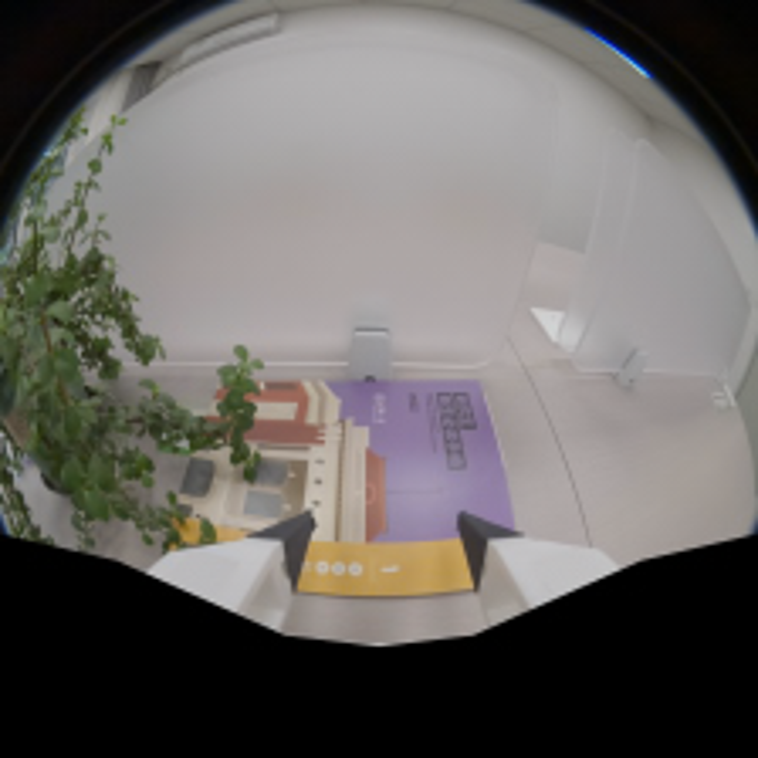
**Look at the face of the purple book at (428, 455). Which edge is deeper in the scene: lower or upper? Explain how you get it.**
Normal (right, down, forward): x=0.02, y=-0.68, z=-0.73
Result: upper

